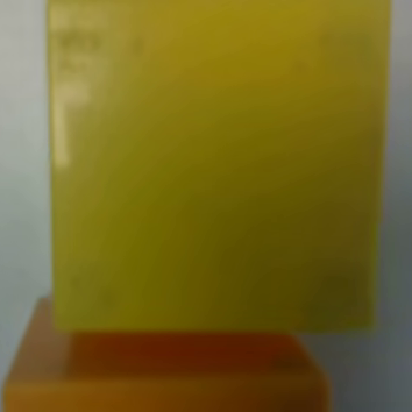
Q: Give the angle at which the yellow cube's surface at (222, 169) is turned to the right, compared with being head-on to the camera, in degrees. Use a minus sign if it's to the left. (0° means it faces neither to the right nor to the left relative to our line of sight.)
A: 10
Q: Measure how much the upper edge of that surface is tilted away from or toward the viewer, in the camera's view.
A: Toward the viewer by 1 degree.
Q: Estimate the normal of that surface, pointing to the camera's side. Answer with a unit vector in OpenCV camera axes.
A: (0.16, 0.07, -0.98)
